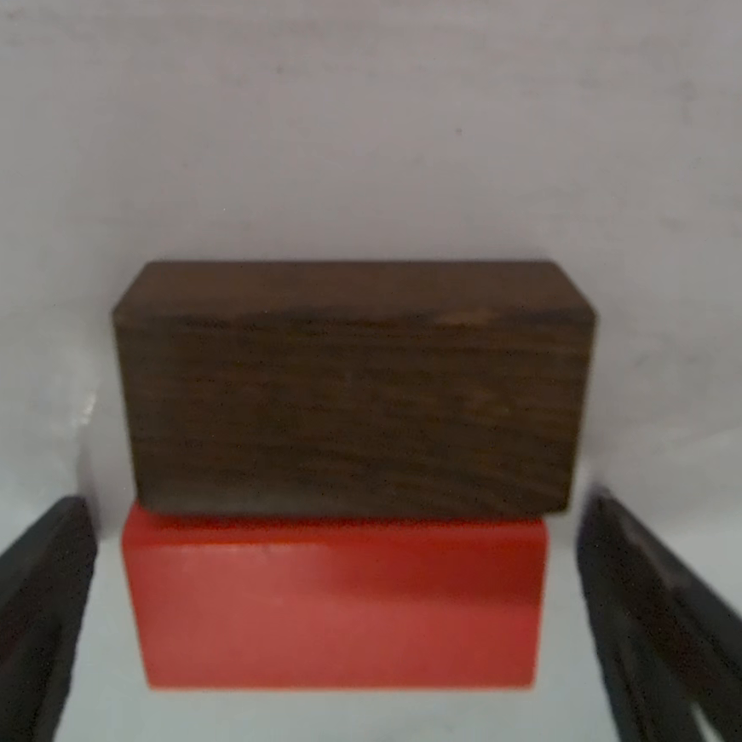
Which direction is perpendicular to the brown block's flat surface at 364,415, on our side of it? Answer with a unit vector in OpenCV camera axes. [0.04, 0.55, -0.84]
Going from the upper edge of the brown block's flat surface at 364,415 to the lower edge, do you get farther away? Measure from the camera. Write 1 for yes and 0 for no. 1
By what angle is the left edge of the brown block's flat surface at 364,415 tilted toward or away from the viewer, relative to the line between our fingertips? 2° away
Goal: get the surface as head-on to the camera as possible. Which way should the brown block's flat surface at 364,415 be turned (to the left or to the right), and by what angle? Turn it 2° left
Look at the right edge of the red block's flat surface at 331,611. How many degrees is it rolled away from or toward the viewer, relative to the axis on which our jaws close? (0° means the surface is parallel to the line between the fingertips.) 1° toward
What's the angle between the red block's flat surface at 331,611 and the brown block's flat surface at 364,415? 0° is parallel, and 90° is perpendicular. 1°
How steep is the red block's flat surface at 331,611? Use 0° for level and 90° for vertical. 1°
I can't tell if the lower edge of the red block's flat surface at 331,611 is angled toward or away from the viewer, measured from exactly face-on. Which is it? Away
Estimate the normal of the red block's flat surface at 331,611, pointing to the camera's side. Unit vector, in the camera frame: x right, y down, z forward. [0.05, 0.54, -0.84]
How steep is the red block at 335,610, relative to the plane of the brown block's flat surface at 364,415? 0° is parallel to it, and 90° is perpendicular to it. 1°
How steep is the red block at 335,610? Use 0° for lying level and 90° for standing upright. 1°
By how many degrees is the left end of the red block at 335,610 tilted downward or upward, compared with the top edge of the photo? 1° down
